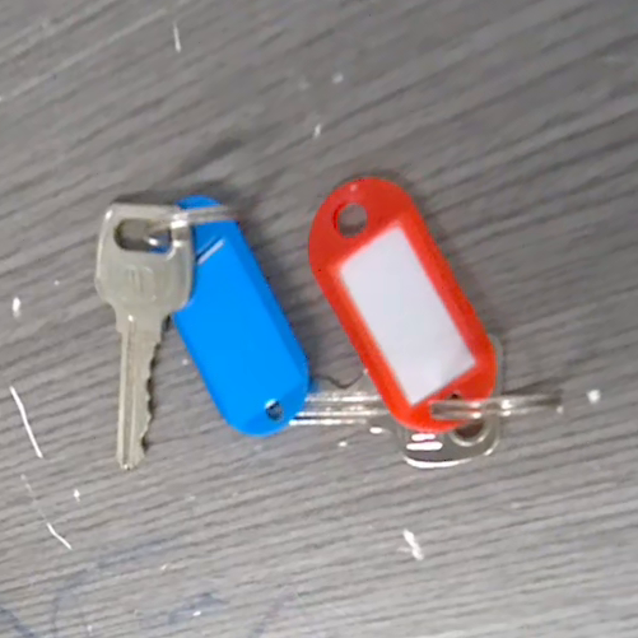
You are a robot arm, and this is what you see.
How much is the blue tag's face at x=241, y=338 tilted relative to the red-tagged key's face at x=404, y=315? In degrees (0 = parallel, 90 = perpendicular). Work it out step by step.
Normal (right, down, forward): x=-0.25, y=0.00, z=-0.97
Other normal: x=-0.24, y=-0.02, z=-0.97
Result: 1°
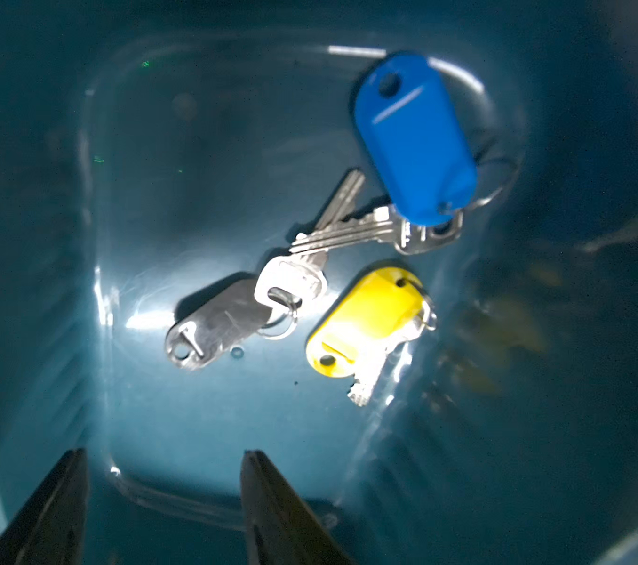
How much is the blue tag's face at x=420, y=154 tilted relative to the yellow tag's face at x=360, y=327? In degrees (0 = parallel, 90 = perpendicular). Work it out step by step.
Normal (right, down, forward): x=0.10, y=0.45, z=-0.89
Other normal: x=0.13, y=0.44, z=-0.89
Result: 2°
